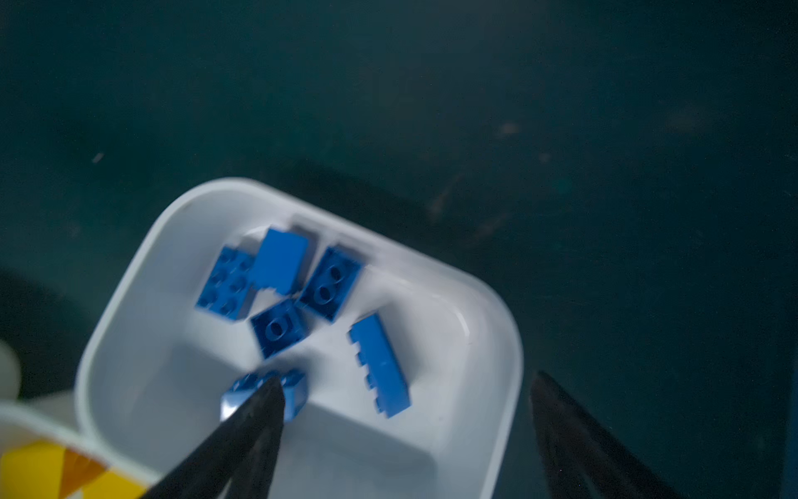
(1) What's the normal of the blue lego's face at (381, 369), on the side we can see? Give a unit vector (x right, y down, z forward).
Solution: (0.03, -0.10, -0.99)
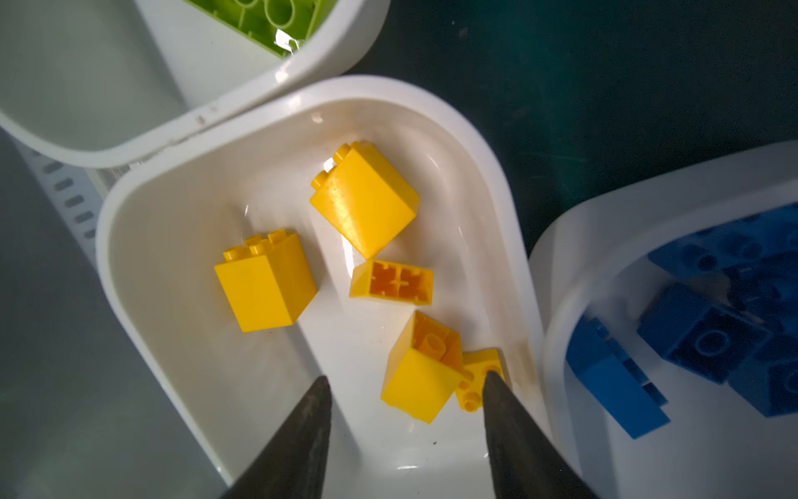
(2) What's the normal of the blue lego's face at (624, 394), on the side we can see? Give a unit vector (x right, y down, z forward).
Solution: (-0.18, 0.39, -0.90)
